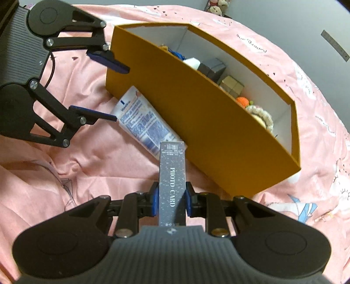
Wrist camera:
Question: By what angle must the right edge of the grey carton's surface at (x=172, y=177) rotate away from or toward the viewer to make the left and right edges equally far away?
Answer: Turn it toward the viewer by 1°.

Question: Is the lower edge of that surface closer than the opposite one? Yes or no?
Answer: Yes.

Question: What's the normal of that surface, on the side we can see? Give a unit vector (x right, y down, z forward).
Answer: x=0.03, y=-0.65, z=-0.76

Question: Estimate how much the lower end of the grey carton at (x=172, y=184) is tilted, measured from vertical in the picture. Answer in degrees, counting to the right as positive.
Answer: -1

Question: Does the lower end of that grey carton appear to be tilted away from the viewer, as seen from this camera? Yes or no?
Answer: No.

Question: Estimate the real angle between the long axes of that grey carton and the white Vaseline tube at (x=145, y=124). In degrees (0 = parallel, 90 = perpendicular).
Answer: 62°.

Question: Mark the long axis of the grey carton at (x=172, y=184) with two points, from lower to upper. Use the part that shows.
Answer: (x=171, y=227) and (x=173, y=141)

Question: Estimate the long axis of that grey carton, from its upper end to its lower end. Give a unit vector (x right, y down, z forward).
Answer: x=-0.01, y=0.76, z=-0.65

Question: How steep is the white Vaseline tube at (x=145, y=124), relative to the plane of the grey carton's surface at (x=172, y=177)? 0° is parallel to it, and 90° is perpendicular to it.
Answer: 32°.

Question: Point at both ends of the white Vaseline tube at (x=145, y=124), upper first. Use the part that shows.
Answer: (x=119, y=97) and (x=171, y=151)

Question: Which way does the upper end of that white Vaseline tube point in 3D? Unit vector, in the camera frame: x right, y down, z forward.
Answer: x=-0.69, y=-0.72, z=-0.11

